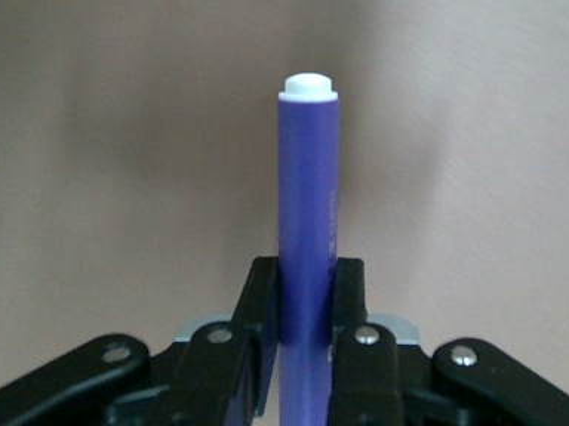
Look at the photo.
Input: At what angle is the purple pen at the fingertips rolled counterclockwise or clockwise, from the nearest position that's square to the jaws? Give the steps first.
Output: Ends: lower x=301, y=425; upper x=310, y=73
Axis, upper to lower (right, down, forward): (-0.01, 0.94, 0.35)
Fingers: (0.10, -0.31, 0.94)
Result: 3 degrees CW
